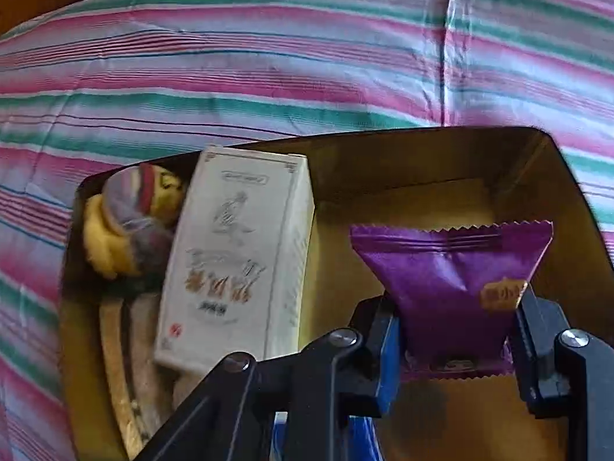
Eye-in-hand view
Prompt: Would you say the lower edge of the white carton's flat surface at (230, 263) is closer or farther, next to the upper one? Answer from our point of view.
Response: closer

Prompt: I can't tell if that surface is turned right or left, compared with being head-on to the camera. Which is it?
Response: left

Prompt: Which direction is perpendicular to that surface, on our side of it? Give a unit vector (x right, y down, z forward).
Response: [-0.12, -0.36, -0.93]

